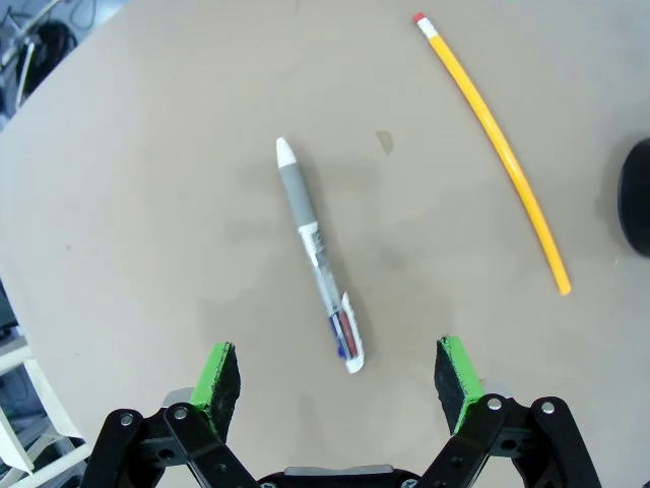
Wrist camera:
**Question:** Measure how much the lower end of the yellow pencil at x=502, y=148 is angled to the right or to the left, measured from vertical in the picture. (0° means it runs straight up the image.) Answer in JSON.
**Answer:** {"direction": "right", "degrees": 28}

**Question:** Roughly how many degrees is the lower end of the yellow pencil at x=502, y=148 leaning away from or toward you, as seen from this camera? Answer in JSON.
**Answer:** {"direction": "away", "degrees": 5}

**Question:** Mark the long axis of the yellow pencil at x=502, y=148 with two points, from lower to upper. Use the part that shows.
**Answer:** x=567, y=294 and x=416, y=13

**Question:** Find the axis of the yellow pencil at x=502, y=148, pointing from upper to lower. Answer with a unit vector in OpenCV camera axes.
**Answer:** [0.51, 0.86, 0.06]

